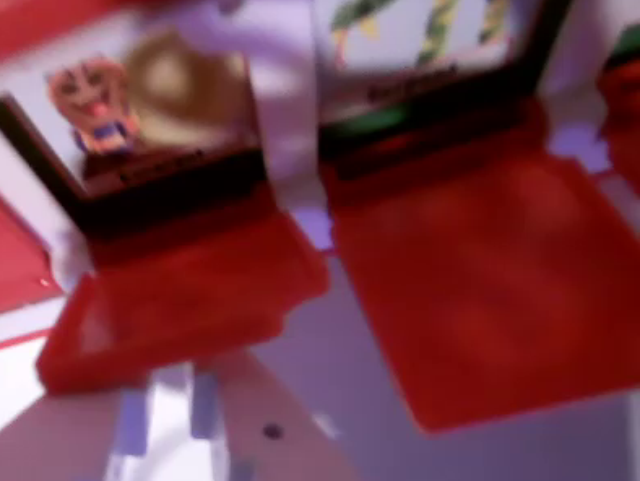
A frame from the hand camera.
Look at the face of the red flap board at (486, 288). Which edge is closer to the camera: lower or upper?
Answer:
lower
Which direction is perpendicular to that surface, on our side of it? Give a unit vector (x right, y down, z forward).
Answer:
(-0.07, -0.54, -0.84)
